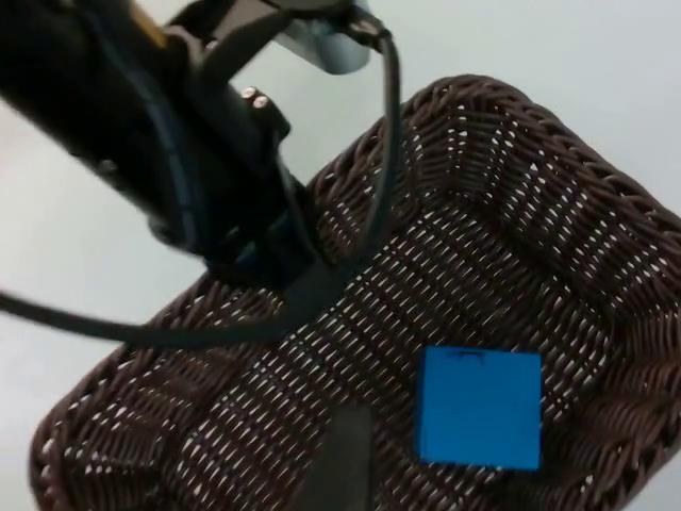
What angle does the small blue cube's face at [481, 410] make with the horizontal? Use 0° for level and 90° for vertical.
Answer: 4°
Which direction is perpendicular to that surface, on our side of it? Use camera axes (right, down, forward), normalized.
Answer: (-0.03, -0.36, -0.93)
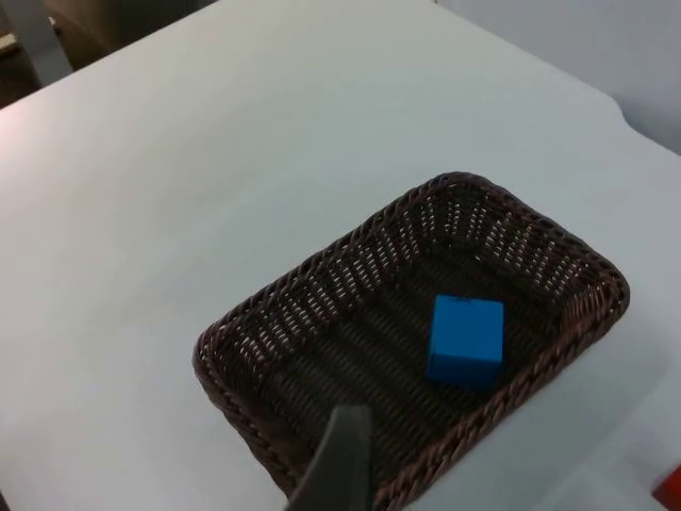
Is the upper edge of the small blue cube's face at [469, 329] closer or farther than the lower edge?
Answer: farther
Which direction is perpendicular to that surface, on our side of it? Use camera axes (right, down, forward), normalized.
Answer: (-0.04, -0.57, -0.82)
